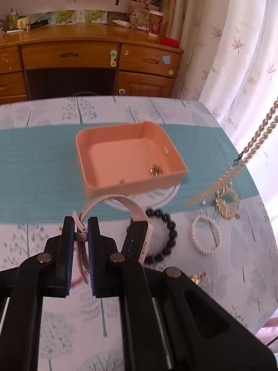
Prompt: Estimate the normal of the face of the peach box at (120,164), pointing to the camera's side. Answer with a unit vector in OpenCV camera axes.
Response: [0.24, -0.51, -0.82]

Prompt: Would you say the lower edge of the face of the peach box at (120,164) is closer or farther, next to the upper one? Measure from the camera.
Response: Closer.

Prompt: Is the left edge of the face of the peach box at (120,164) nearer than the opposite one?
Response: Yes.

